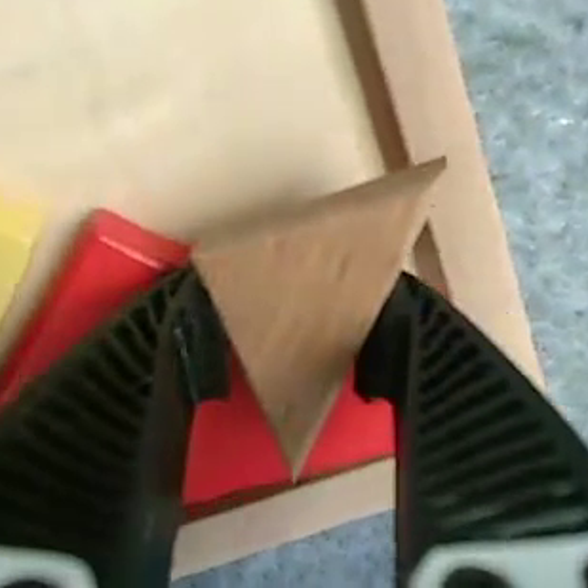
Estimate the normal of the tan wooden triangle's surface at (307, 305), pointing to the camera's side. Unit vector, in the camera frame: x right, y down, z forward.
x=-0.09, y=0.42, z=-0.90
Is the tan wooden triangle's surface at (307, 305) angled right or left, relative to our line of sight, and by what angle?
Left by 5°.
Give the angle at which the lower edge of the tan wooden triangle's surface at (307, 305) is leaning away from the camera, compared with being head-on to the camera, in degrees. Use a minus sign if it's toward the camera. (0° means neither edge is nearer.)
26
